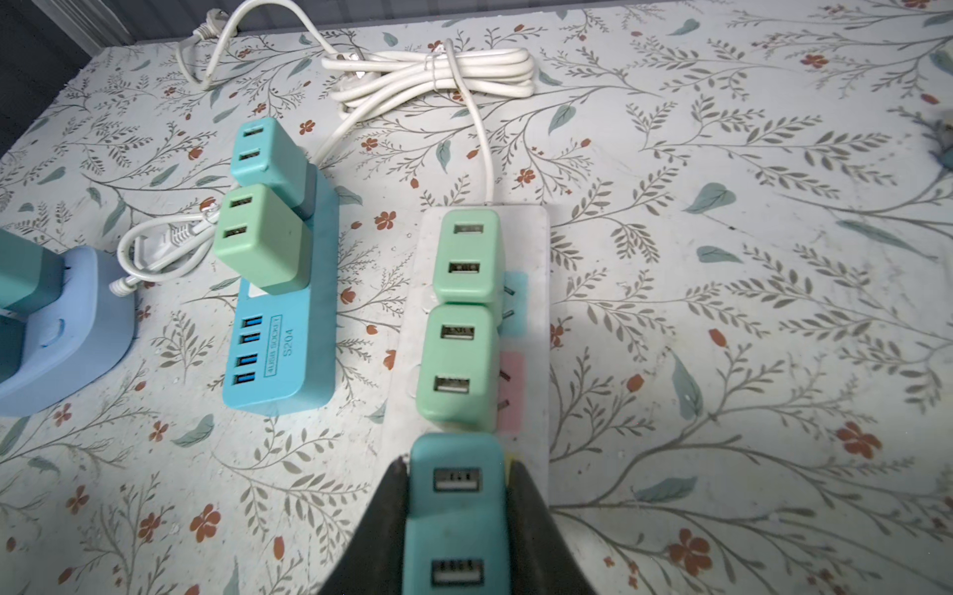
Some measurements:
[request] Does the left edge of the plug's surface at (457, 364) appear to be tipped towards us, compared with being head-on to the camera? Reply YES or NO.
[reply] NO
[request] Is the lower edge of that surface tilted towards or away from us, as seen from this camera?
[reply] Towards us
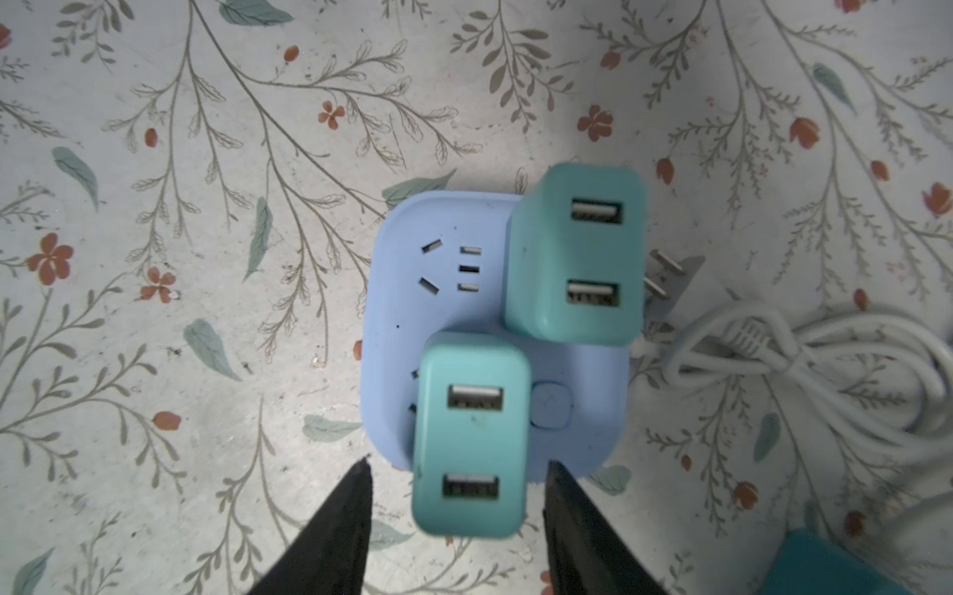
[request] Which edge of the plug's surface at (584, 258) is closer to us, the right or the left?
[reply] The left edge
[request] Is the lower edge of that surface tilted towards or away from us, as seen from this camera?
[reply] Towards us
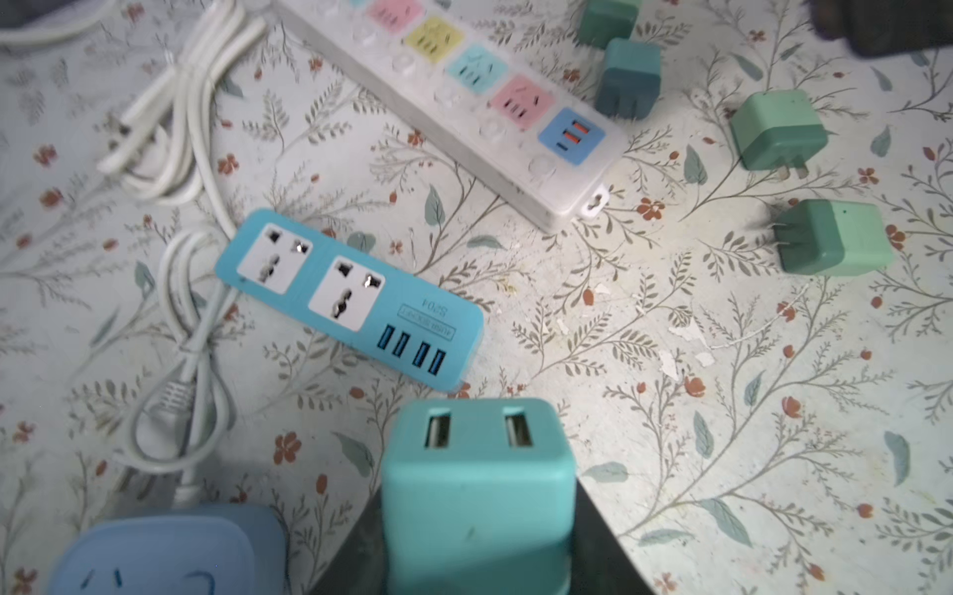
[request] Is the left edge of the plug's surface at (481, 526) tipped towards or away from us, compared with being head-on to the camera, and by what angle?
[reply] 3° towards us
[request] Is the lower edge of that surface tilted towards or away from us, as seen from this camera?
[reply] Away from us
